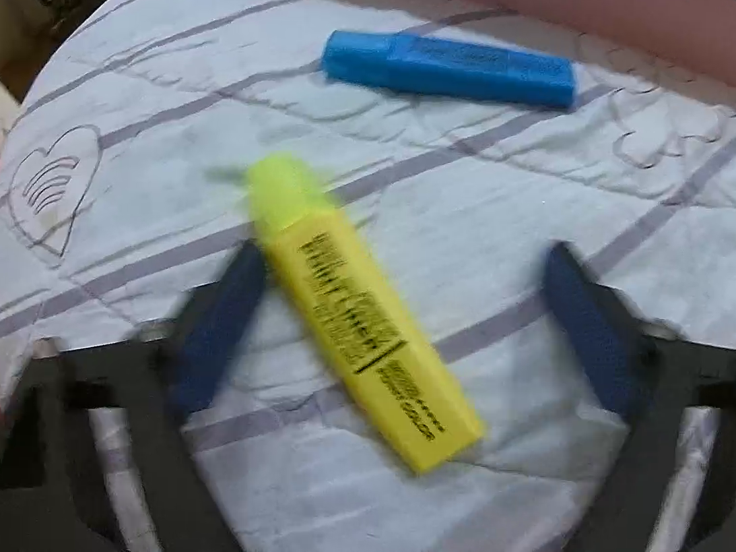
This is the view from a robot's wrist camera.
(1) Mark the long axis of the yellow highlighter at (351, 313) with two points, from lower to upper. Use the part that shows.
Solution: (456, 453) and (259, 161)
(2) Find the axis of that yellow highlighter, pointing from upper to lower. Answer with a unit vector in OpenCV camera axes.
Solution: (0.54, 0.79, -0.28)
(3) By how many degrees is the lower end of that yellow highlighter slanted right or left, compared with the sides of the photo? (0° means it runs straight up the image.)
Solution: right by 34°
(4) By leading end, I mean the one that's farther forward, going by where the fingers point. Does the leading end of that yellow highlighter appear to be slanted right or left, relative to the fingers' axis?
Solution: left
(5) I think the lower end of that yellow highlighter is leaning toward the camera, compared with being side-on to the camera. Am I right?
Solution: yes
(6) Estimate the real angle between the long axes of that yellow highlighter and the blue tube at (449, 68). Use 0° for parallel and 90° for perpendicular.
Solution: 45°
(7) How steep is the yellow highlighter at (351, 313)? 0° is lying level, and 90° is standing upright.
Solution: 3°
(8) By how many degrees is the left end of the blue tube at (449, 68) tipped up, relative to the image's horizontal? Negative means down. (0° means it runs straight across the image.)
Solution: 7
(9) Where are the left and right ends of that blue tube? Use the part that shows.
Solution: (322, 54) and (575, 87)
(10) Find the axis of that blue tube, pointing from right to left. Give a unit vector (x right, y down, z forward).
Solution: (-0.97, -0.18, 0.14)
